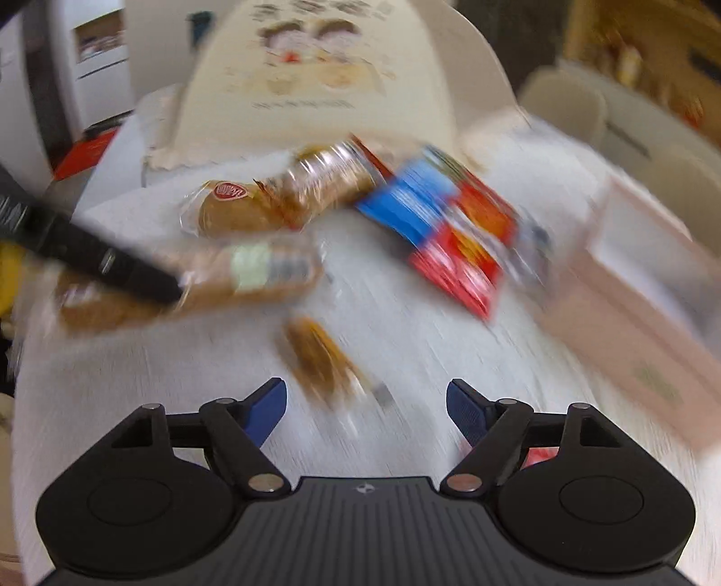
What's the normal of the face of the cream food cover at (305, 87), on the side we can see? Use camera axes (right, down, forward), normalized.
(-0.01, 0.25, -0.97)

